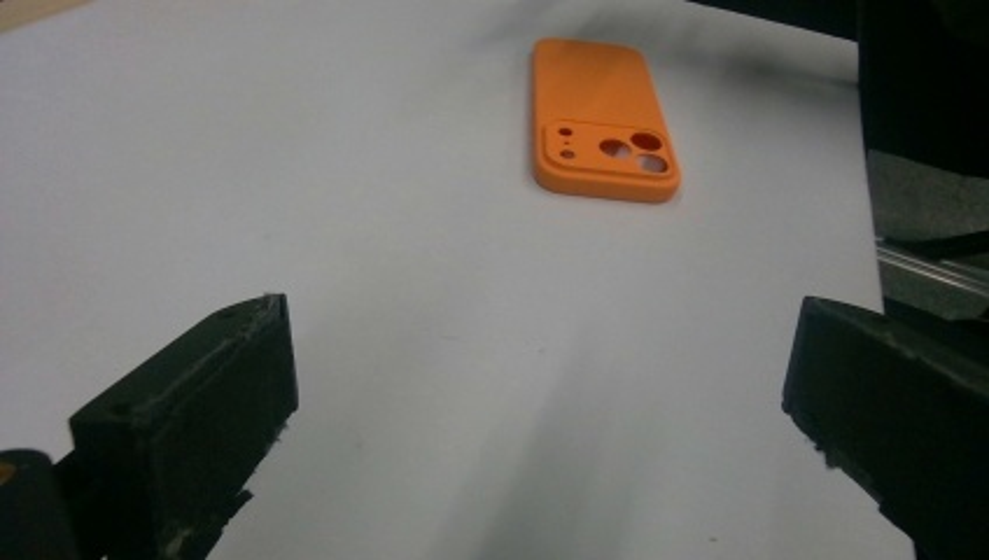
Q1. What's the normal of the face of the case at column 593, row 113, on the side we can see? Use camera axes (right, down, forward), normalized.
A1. x=0.09, y=-0.66, z=-0.75

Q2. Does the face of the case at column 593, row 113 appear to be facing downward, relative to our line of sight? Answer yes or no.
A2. no

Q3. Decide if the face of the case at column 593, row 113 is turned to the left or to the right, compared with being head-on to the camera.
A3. right

